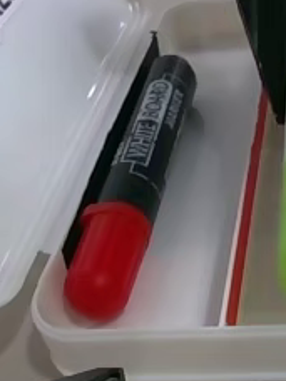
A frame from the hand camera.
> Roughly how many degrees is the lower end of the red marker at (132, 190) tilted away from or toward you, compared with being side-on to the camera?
51° toward
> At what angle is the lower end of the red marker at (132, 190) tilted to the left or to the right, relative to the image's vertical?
20° left
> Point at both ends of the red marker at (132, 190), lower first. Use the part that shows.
(86, 317) and (182, 58)
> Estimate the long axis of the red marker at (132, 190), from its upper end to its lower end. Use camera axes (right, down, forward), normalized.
x=-0.23, y=0.62, z=-0.75
